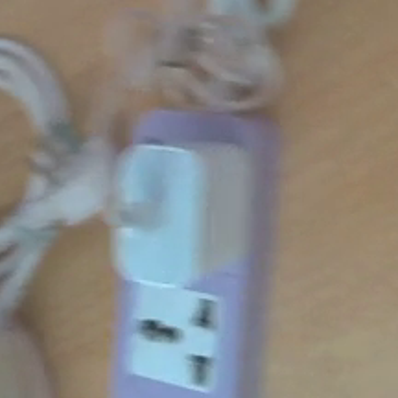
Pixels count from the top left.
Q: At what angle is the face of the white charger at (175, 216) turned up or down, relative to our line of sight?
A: down by 8°
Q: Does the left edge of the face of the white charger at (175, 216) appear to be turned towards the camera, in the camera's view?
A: no
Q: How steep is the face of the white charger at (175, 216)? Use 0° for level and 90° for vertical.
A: 2°
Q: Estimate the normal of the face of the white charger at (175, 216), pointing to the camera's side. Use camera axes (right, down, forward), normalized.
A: (-0.40, 0.11, -0.91)
